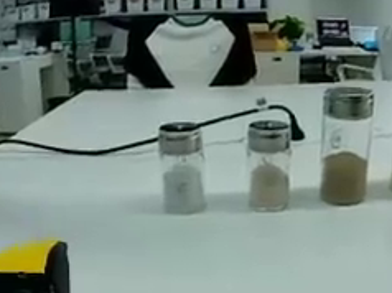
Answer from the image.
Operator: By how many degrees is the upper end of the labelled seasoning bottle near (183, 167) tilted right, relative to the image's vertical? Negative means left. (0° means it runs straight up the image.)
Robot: -5
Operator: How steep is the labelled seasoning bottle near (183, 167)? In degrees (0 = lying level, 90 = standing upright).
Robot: 87 degrees
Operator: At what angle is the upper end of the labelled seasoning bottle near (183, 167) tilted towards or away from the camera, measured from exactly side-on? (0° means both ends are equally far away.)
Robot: 20 degrees towards the camera
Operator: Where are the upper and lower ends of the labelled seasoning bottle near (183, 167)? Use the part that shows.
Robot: (179, 123) and (187, 212)
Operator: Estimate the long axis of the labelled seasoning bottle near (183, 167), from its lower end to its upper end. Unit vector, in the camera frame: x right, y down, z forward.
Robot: [-0.07, -0.96, -0.28]
